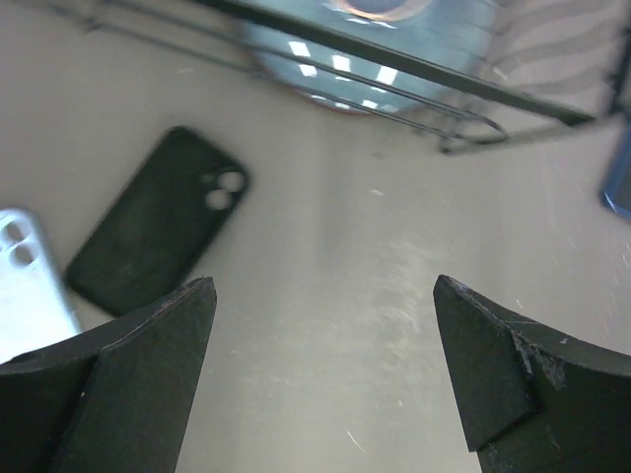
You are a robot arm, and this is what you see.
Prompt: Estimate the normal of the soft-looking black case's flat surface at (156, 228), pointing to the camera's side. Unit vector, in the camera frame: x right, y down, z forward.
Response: x=0.15, y=0.02, z=-0.99

